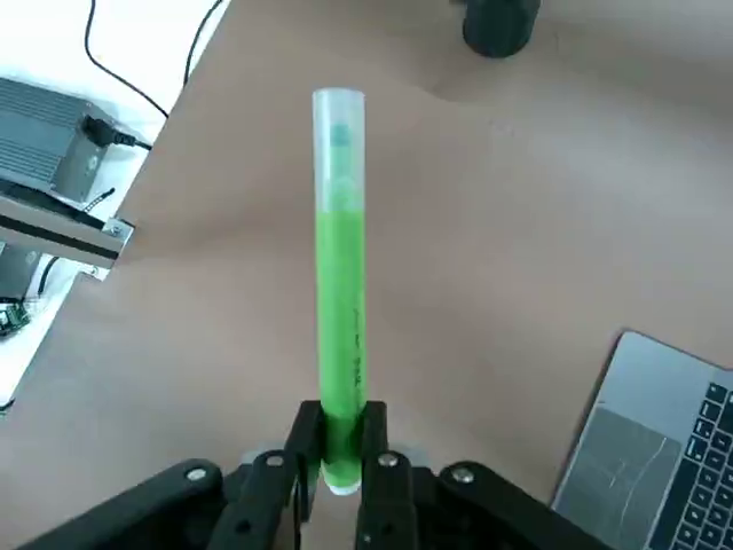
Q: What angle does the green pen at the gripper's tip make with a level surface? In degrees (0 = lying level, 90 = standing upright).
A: 18°.
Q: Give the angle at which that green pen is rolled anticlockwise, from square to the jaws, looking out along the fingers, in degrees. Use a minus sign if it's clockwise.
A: 0
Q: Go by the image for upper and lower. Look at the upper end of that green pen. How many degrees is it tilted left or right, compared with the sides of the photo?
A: 1° left.
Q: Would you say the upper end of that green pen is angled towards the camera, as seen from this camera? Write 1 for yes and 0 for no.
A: 1
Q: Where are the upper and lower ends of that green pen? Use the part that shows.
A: (338, 88) and (344, 494)
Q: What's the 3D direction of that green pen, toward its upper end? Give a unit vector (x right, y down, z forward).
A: [-0.01, -0.99, -0.14]
